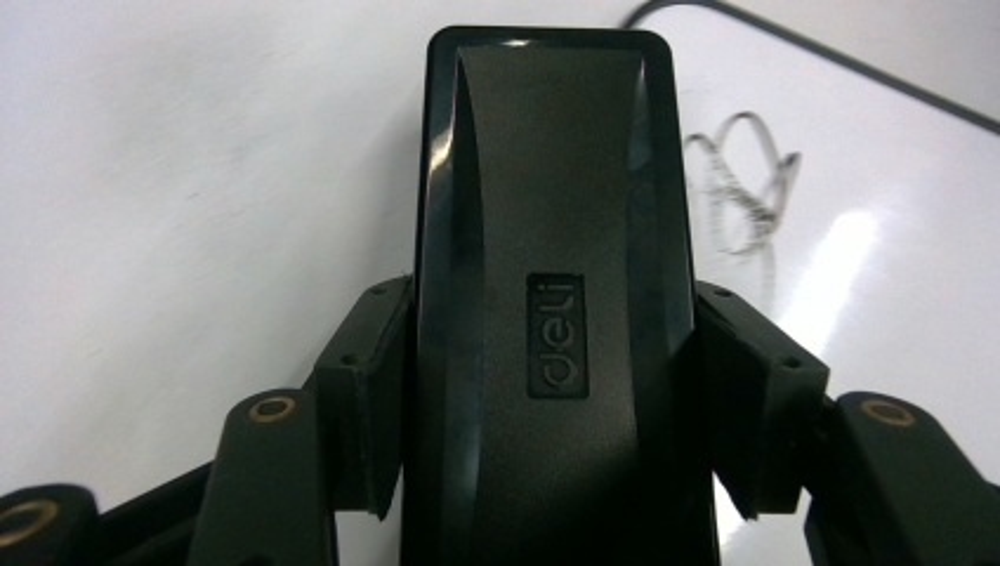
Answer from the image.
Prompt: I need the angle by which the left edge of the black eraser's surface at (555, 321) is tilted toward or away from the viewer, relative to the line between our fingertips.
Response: Toward by 1 degree

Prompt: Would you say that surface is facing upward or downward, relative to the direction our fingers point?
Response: Up

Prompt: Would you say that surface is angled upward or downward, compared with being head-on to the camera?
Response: Up

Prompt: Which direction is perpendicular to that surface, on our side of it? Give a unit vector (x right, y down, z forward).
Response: x=0.02, y=-0.27, z=-0.96

